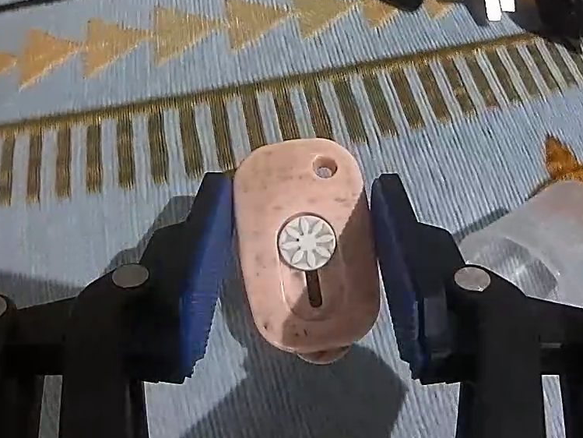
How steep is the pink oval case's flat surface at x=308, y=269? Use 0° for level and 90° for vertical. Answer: 18 deg
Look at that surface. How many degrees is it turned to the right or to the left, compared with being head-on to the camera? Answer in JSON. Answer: {"direction": "left", "degrees": 2}
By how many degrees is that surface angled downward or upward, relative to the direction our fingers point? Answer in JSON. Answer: {"direction": "up", "degrees": 35}
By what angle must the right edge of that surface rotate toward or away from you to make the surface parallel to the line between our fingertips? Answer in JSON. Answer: {"turn": "away", "degrees": 4}
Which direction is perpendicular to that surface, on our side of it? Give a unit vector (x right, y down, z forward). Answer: x=-0.07, y=-0.02, z=-1.00
